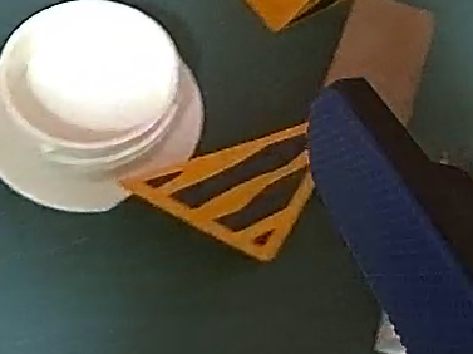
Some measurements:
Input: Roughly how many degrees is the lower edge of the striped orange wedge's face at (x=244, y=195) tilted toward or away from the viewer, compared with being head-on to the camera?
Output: 7° toward
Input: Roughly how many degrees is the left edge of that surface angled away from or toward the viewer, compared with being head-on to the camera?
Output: 1° toward
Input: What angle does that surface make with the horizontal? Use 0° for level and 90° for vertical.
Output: 21°
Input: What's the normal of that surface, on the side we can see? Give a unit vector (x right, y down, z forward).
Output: x=0.00, y=-0.14, z=-0.99
